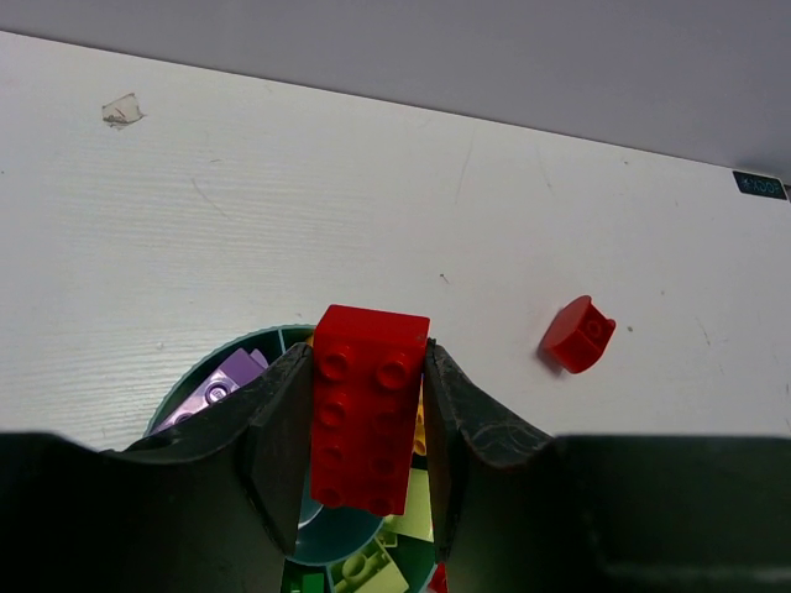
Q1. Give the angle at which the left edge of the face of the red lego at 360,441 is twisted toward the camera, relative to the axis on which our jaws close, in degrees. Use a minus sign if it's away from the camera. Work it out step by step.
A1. Normal (right, down, forward): x=-0.05, y=0.35, z=-0.93
Line between the fingertips: x=1.00, y=0.00, z=0.01
Result: -3

